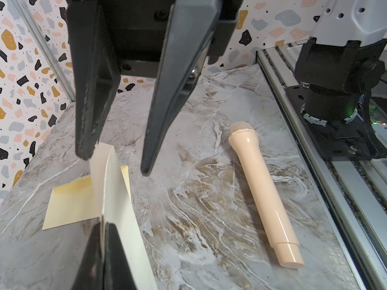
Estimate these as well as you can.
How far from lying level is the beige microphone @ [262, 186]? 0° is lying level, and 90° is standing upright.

2°

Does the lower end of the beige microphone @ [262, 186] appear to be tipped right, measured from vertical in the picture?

yes

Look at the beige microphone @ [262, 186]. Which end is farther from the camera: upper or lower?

the upper end

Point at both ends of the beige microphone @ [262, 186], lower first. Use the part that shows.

[292, 268] and [238, 122]

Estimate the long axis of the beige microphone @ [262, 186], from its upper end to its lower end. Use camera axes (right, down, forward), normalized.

[0.08, 0.74, -0.67]

